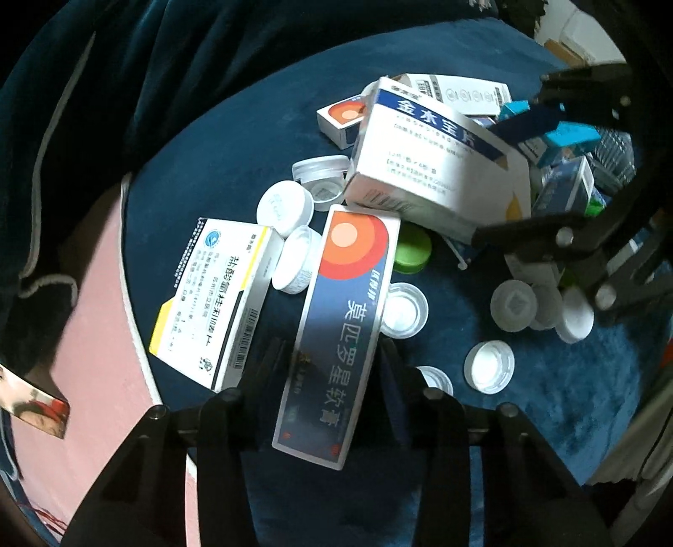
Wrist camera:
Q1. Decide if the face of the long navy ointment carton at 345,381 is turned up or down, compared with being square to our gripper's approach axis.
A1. up

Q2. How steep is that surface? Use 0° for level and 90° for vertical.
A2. 7 degrees

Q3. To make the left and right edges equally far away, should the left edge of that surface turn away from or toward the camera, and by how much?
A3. turn it toward the camera by 8 degrees

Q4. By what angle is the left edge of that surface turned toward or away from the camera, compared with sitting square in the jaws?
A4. away by 11 degrees

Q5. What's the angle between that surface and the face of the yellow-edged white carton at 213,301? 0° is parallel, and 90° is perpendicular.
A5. 6 degrees

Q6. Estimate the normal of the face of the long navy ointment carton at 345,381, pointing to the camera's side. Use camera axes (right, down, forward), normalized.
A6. x=-0.17, y=-0.26, z=-0.95

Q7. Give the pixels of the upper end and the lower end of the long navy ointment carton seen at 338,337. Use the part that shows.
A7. 368,208 and 306,463

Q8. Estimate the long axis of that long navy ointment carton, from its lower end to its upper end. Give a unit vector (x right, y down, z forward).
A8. x=0.23, y=-0.95, z=0.20

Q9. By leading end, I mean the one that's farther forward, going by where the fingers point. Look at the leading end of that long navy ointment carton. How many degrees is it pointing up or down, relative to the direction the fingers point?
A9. up by 64 degrees

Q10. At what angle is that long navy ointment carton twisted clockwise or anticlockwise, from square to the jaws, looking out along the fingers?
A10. clockwise by 15 degrees

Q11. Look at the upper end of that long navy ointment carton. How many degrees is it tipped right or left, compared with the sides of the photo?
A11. right by 14 degrees

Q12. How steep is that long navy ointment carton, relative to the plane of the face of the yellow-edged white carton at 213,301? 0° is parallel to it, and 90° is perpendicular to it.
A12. 6 degrees

